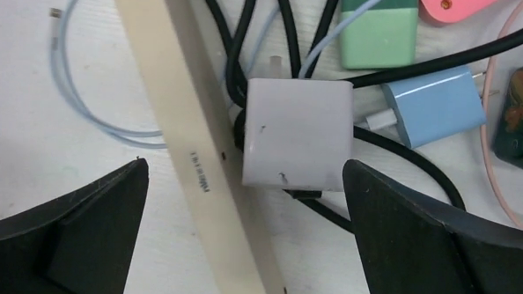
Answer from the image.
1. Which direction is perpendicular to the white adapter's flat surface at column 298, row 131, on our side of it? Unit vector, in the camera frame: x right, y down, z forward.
(-0.05, -0.15, -0.99)
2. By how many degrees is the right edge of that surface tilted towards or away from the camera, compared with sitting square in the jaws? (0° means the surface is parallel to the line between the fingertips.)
5° towards the camera.
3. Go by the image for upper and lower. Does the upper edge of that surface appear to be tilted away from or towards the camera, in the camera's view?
Away from the camera.
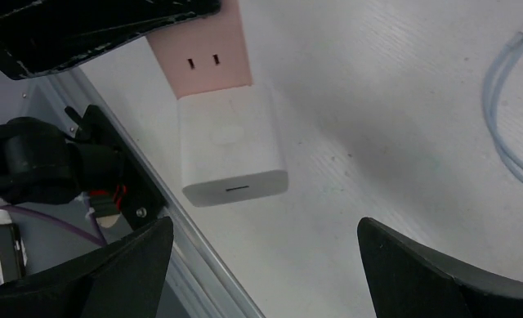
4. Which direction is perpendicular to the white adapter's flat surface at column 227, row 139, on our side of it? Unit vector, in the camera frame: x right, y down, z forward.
(-0.08, -0.41, -0.91)
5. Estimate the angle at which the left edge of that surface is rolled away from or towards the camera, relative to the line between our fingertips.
4° away from the camera.
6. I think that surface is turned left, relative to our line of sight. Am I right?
Yes.
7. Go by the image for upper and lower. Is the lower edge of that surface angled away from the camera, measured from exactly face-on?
No.
